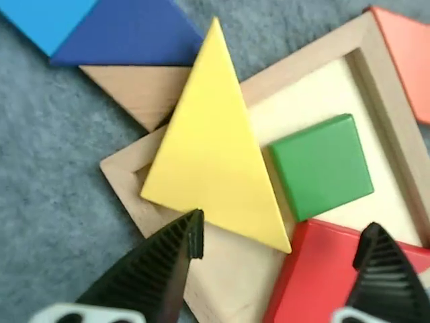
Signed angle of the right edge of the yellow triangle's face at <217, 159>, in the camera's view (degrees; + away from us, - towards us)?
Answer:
-1
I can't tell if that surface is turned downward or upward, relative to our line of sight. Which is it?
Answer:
Downward
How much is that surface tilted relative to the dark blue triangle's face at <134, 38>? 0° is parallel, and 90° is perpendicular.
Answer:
12 degrees
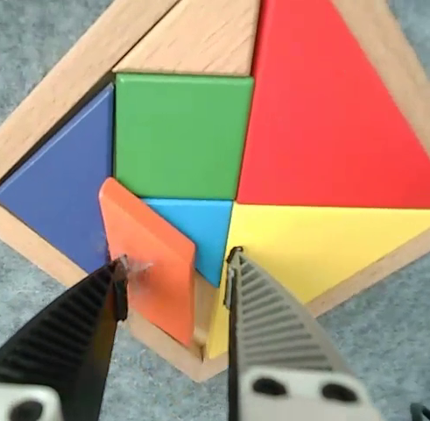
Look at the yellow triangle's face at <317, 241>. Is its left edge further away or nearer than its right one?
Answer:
Nearer
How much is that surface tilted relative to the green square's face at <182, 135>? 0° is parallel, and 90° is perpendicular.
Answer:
1 degree
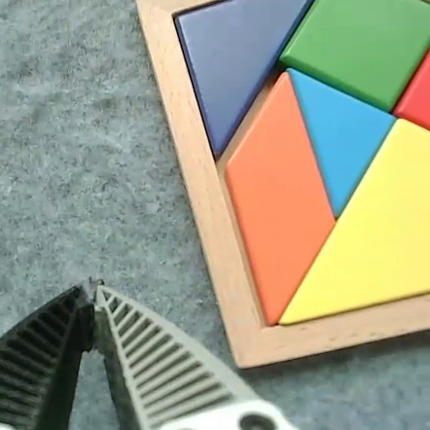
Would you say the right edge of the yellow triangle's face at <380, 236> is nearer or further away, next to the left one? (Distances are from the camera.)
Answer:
Further away
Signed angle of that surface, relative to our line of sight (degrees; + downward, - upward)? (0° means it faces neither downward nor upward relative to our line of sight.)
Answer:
-7
